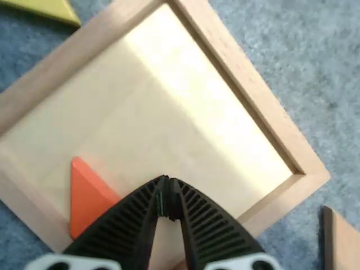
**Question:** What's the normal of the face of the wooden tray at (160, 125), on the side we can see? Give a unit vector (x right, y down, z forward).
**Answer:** [0.06, 0.14, -0.99]

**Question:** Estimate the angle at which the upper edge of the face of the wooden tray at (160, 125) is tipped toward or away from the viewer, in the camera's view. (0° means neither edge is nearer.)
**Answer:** toward by 6°

